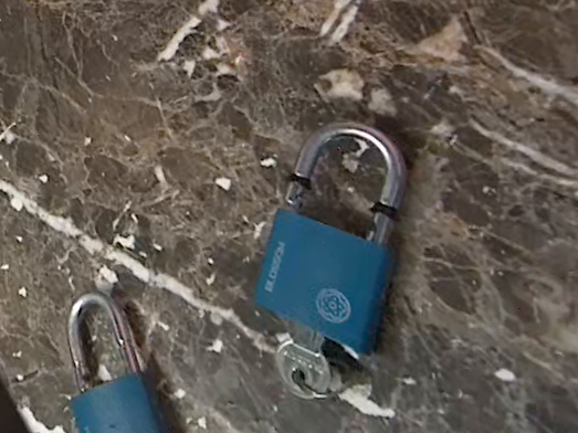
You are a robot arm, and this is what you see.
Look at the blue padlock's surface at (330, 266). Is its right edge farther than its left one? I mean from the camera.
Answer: Nope.
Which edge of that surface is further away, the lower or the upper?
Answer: Upper.
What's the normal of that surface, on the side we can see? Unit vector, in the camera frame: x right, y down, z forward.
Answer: x=-0.39, y=-0.18, z=-0.90
